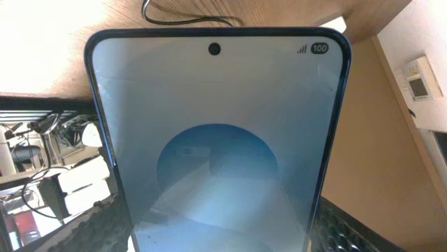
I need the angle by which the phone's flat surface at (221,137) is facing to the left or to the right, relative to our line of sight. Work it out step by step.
Normal (right, down, forward): x=-0.03, y=0.42, z=-0.91
Result: left by 3 deg
